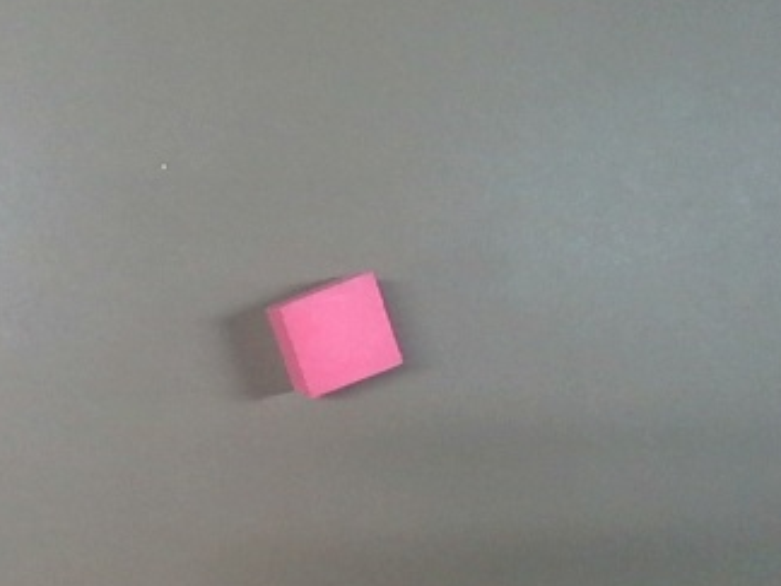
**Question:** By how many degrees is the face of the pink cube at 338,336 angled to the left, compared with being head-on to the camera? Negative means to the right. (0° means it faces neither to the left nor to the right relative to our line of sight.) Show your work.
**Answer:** Normal (right, down, forward): x=0.18, y=-0.04, z=-0.98
Result: -7

